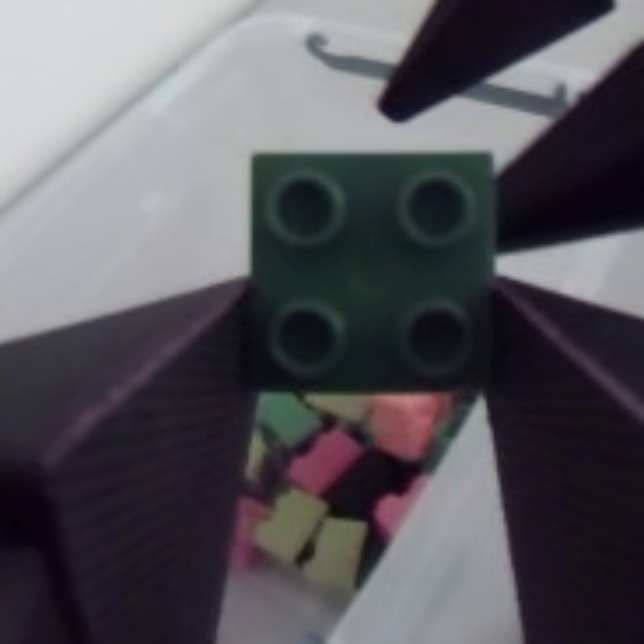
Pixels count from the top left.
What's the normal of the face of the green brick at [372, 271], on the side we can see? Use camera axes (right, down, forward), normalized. x=-0.02, y=0.14, z=-0.99
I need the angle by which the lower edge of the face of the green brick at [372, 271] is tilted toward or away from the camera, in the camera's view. 4° away.
